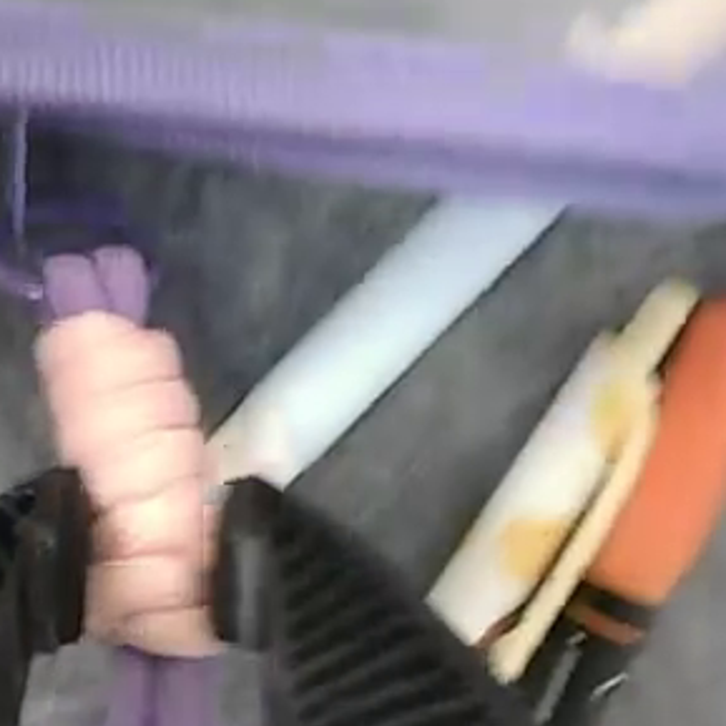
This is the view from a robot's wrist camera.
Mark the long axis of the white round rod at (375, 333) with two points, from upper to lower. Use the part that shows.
(531, 175) and (227, 483)
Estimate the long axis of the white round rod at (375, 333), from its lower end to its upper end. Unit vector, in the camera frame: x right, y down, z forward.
x=0.68, y=-0.71, z=0.18
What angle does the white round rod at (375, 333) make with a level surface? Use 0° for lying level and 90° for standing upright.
4°.
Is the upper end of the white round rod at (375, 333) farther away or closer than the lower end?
Farther away.
